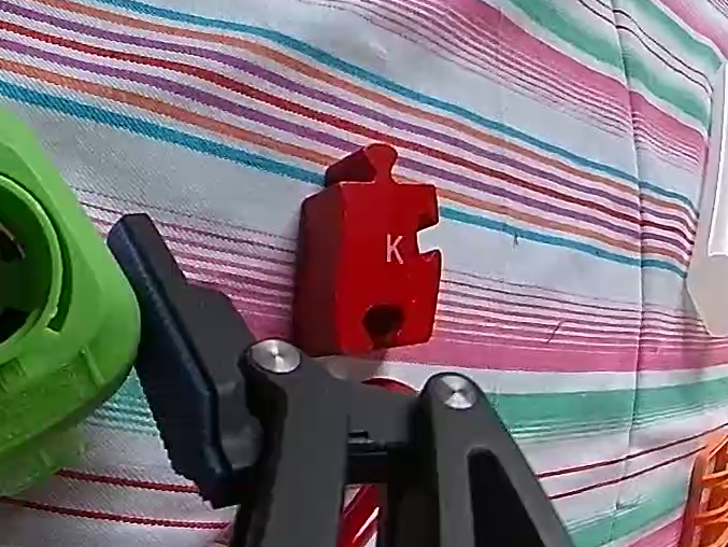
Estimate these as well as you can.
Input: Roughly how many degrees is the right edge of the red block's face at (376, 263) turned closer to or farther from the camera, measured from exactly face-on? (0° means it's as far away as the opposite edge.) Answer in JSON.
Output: {"direction": "farther", "degrees": 39}
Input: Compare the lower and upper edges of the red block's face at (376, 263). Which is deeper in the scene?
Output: Upper
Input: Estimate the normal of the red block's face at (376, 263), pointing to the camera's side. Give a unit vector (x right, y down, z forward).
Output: (0.61, -0.12, -0.78)
